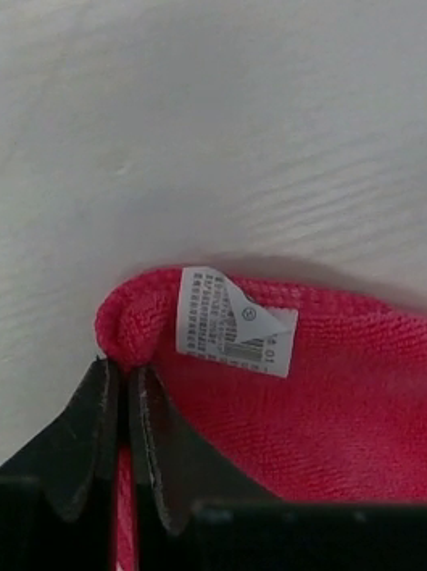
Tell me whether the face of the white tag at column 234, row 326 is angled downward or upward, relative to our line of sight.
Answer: downward
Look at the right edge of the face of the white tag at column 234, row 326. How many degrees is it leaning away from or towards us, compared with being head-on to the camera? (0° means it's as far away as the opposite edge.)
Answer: 4 deg away from us
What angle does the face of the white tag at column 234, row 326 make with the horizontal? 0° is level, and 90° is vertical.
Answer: 2 deg
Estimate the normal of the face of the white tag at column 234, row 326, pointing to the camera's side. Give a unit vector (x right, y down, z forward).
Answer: [0.03, 0.35, -0.94]
